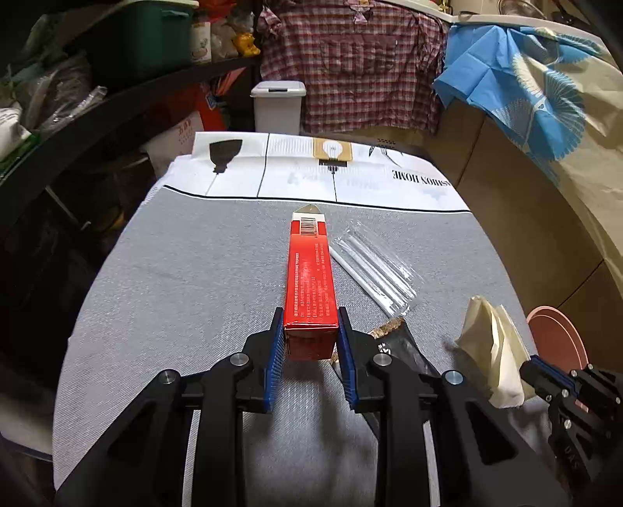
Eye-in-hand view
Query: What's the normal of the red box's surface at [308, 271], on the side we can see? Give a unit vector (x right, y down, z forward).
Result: x=0.02, y=-0.78, z=-0.62
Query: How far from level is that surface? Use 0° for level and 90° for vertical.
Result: 11°.
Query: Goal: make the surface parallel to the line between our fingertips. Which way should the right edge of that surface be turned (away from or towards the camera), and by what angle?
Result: Turn it towards the camera by 1°.
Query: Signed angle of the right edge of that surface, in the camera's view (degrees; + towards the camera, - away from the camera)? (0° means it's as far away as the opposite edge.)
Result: -1
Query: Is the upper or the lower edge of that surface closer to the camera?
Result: Lower.
